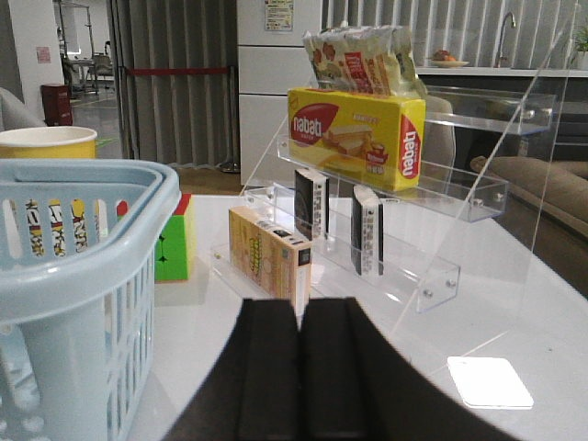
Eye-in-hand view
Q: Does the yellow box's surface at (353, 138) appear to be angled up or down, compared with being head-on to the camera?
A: down
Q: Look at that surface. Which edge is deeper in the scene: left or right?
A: the left edge
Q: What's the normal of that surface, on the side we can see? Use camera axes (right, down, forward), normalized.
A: x=-0.80, y=0.23, z=-0.55
